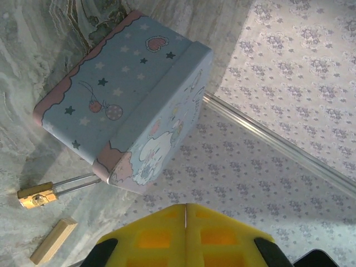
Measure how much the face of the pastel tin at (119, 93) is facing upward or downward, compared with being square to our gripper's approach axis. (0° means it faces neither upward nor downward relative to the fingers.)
upward by 45 degrees
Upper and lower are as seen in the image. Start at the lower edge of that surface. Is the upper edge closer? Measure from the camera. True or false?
false
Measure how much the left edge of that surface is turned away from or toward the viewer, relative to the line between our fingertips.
toward the viewer by 1 degree
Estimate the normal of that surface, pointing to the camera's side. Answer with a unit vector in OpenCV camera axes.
[-0.02, -0.33, -0.94]
